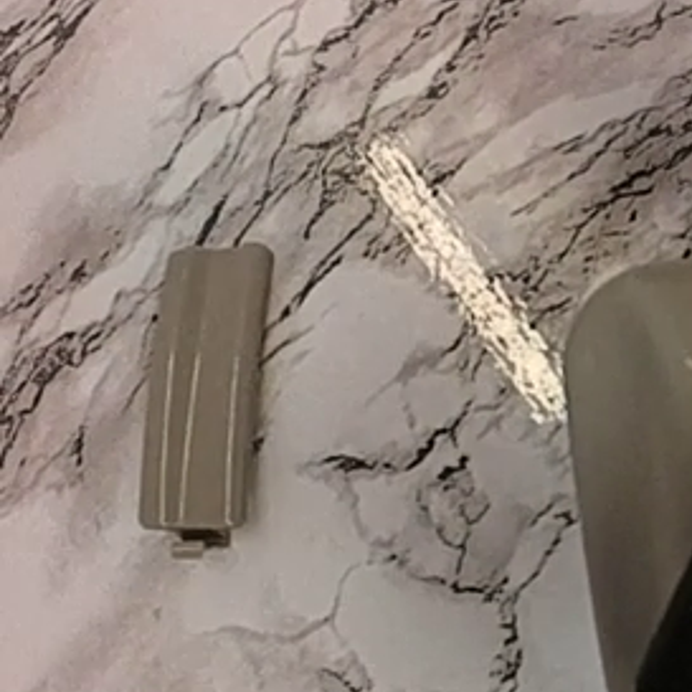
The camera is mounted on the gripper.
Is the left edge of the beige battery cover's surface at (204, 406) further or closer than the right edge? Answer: Further.
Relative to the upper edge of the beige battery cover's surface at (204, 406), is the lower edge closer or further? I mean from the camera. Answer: Closer.
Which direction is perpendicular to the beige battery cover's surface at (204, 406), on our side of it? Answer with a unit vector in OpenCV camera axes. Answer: [-0.22, -0.28, -0.93]
